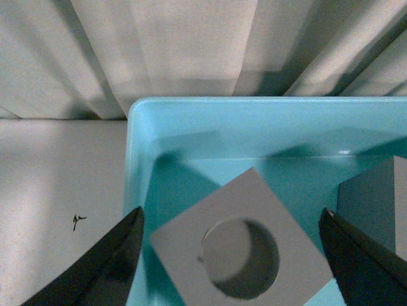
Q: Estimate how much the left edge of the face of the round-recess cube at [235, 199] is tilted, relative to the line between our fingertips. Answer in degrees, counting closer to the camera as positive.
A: 0
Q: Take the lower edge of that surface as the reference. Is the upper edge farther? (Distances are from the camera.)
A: yes
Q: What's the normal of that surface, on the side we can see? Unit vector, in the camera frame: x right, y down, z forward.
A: (0.03, -0.42, -0.91)
